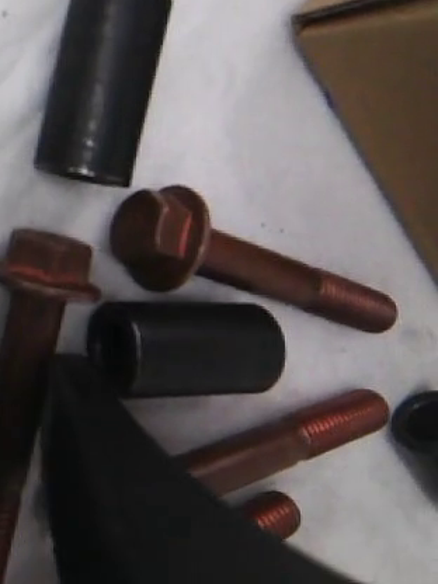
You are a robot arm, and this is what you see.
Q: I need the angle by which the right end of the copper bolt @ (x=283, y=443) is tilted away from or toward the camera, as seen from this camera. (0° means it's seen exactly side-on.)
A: 41° away from the camera
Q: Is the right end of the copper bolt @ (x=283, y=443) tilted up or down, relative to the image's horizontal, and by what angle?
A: 22° up
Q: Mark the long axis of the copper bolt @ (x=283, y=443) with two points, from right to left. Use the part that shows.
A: (x=385, y=401) and (x=188, y=482)
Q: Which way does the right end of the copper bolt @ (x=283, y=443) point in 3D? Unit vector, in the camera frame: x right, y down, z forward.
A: (0.73, -0.22, 0.65)
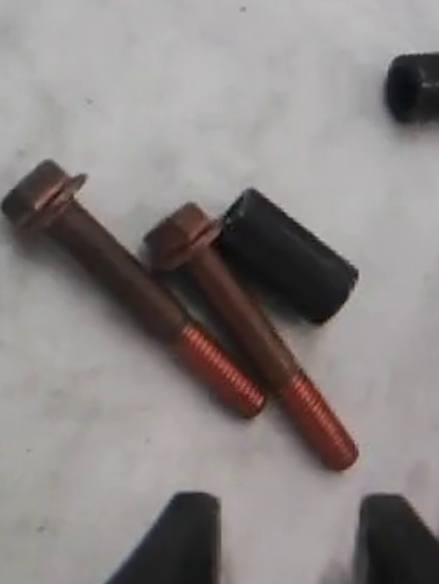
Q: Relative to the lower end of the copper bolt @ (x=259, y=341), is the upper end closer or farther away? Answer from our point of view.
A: closer
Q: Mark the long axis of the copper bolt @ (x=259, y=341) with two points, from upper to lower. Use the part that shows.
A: (x=168, y=216) and (x=350, y=466)
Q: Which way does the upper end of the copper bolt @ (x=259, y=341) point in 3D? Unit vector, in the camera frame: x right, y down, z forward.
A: (-0.58, -0.80, -0.18)
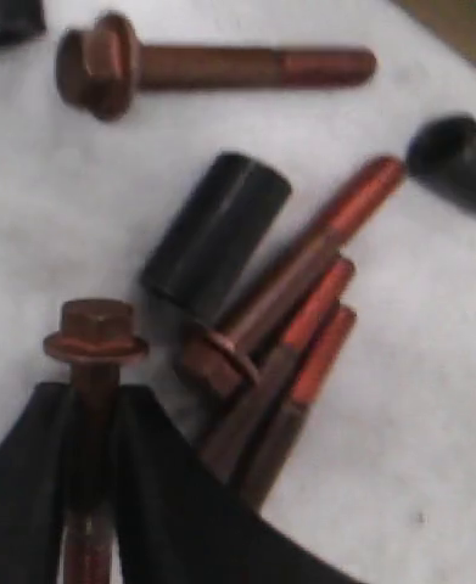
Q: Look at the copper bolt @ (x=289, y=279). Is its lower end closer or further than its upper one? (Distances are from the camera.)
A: closer
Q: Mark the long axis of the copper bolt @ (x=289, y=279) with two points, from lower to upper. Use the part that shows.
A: (x=195, y=391) and (x=393, y=156)
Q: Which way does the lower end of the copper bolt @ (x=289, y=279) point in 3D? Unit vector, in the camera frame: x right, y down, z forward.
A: (-0.60, 0.72, -0.35)
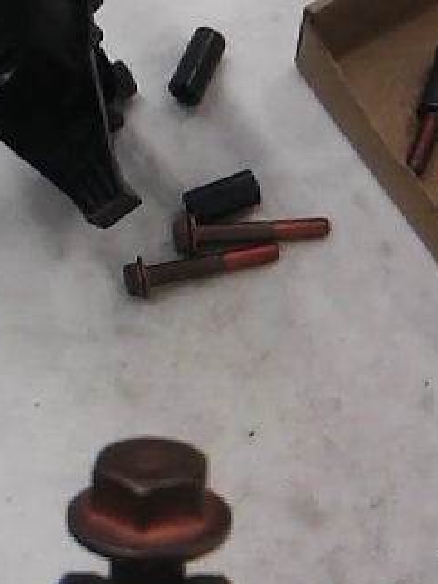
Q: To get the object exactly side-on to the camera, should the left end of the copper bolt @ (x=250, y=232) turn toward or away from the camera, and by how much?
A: turn it 13° away from the camera
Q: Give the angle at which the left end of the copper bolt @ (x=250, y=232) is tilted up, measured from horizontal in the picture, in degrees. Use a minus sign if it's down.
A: -3
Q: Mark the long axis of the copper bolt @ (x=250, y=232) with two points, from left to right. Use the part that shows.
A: (x=174, y=237) and (x=329, y=228)
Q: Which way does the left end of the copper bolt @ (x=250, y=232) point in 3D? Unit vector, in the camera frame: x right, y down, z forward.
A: (-0.98, 0.06, -0.18)
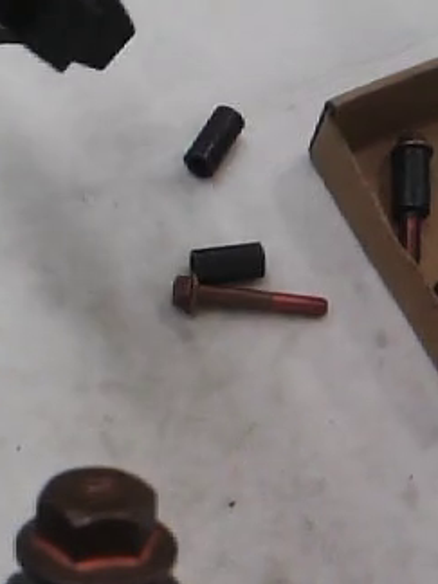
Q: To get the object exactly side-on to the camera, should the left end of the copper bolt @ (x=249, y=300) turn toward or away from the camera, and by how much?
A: turn it 12° away from the camera
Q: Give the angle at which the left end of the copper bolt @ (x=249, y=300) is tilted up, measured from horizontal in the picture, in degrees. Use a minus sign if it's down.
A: 5
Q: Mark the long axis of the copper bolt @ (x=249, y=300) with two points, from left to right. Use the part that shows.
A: (x=172, y=294) and (x=327, y=307)
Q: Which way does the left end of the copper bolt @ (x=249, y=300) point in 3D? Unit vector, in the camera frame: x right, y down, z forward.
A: (-0.98, -0.09, -0.17)
